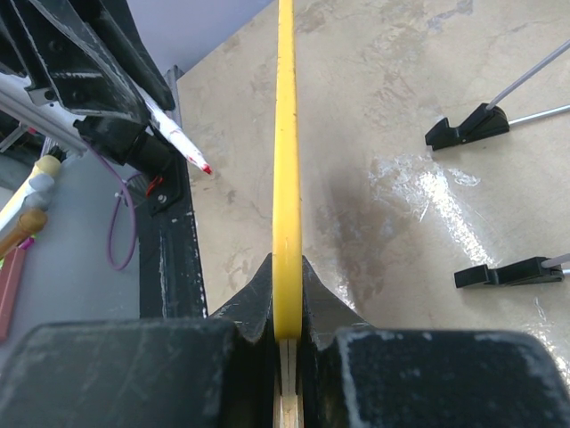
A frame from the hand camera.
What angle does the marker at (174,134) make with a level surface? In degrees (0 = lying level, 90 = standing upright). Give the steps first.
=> Ends: lower (209,174); upper (136,90)
Axis, upper to lower (right, down, forward): [0.65, 0.72, -0.22]
Up: [-0.51, -0.43, -0.75]
Result: 29°.
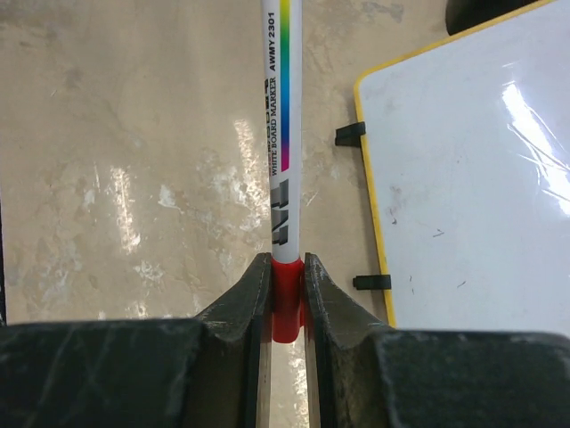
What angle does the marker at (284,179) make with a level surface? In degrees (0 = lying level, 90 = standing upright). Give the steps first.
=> Ends: upper (281,0); lower (287,342)
Axis, lower to upper (right, down, forward): [-0.02, -0.88, -0.47]
Up: [0.14, -0.29, -0.95]
Result: 44°.
